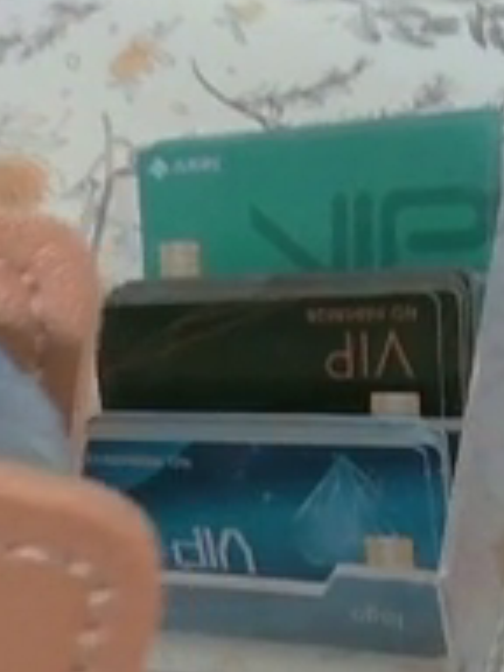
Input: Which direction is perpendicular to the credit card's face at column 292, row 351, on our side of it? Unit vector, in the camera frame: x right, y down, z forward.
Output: (-0.37, 0.07, -0.93)
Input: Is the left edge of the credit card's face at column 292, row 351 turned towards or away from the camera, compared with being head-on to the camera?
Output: Away.
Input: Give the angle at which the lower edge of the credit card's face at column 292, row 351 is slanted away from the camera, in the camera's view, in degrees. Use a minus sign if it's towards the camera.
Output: 5
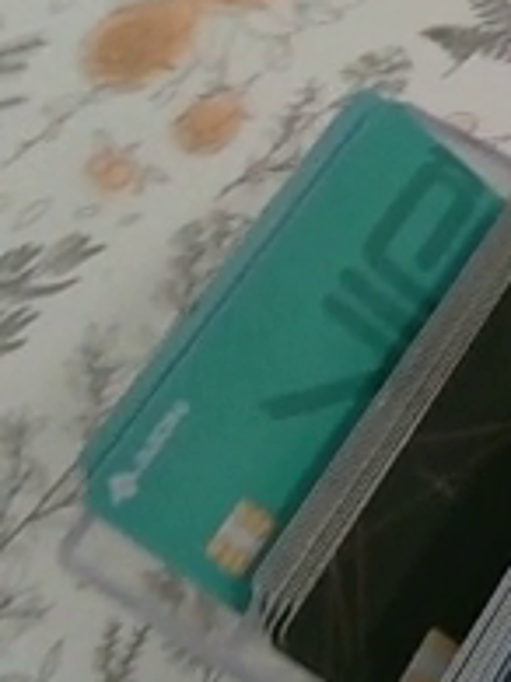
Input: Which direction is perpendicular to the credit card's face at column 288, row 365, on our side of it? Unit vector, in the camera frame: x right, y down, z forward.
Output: (0.25, -0.09, -0.96)
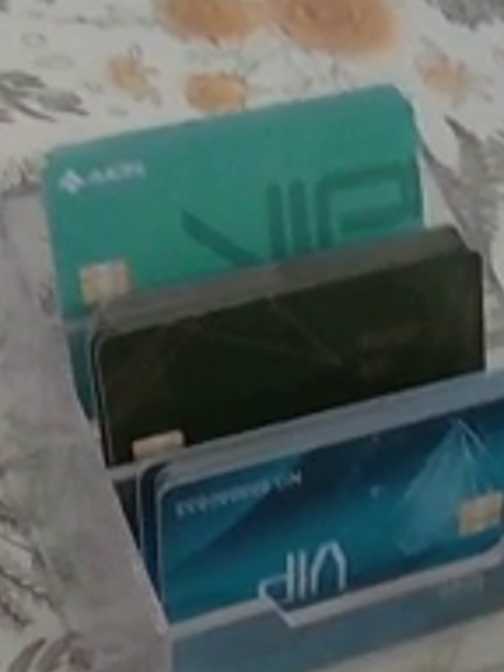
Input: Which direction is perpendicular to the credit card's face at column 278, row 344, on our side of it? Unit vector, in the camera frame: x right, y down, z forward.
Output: (0.47, 0.13, -0.87)
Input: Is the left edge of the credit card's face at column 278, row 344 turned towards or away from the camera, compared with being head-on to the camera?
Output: Towards.
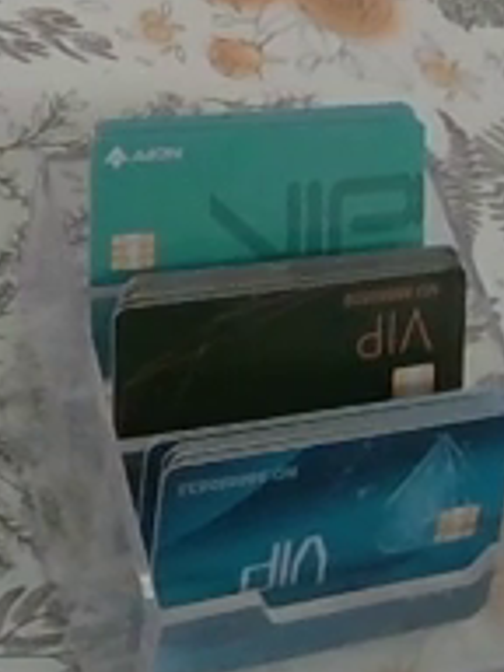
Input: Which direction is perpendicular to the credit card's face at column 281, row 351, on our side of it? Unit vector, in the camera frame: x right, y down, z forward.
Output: (0.49, 0.24, -0.84)
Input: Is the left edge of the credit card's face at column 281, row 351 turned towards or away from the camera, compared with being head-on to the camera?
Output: Towards.
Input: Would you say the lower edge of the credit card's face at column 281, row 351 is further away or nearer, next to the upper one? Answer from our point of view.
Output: Further away.
